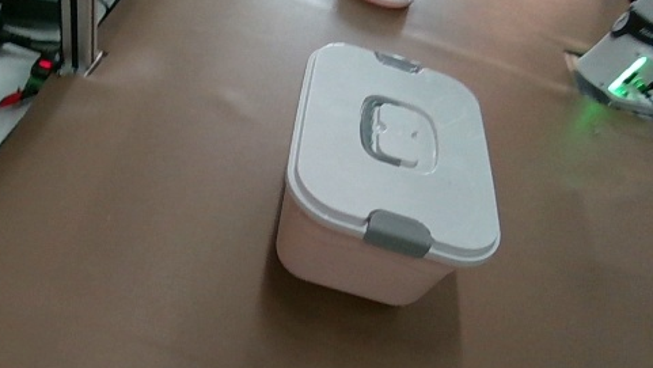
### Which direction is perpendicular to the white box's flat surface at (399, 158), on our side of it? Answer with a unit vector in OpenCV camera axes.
(0.33, -0.68, -0.66)

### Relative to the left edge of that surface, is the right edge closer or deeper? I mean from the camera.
Deeper

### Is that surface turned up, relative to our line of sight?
Yes

